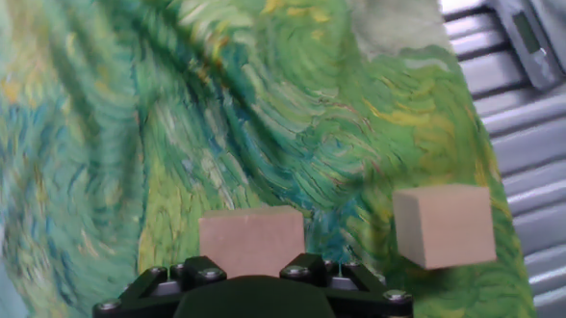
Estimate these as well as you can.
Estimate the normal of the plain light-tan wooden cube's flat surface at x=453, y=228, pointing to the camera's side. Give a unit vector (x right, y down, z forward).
[0.15, 0.00, -0.99]

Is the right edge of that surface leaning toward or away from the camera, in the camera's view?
away

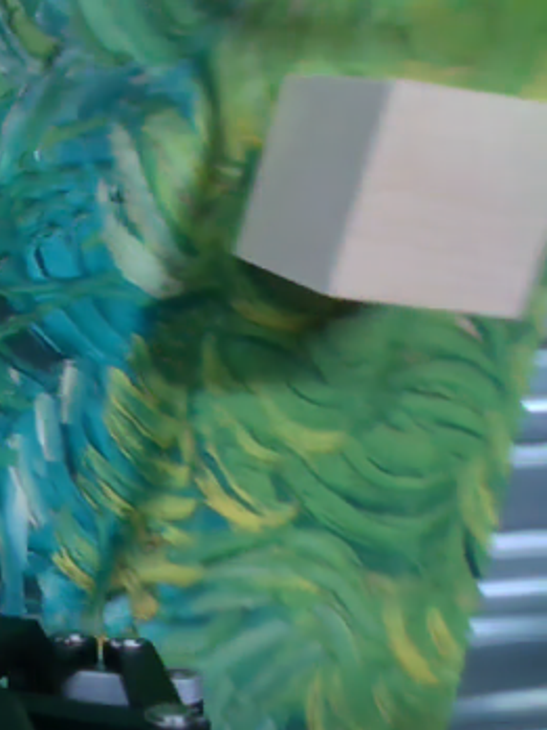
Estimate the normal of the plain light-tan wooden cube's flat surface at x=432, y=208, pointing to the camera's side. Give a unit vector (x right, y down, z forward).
[0.45, 0.34, -0.82]

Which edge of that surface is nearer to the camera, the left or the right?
left

